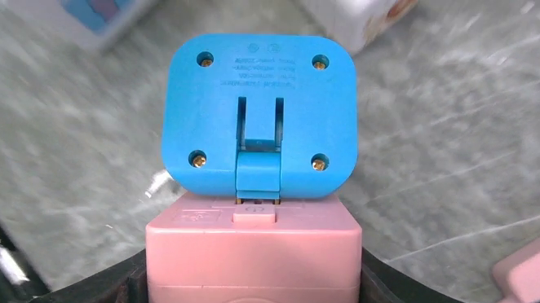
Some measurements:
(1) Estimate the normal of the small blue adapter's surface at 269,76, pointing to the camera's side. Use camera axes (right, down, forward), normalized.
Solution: x=-0.01, y=-0.30, z=-0.95
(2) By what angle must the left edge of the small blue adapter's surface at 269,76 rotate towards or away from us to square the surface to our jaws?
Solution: 0 degrees
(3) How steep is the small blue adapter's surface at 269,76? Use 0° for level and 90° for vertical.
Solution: 12 degrees
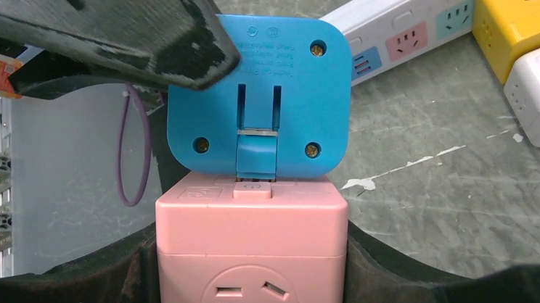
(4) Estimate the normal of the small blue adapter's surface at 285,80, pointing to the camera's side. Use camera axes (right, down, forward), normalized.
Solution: x=-0.10, y=0.00, z=-1.00
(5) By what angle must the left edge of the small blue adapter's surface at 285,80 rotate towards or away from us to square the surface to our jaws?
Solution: turn it 5 degrees towards us
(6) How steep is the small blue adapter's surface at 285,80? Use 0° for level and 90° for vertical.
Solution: 25 degrees
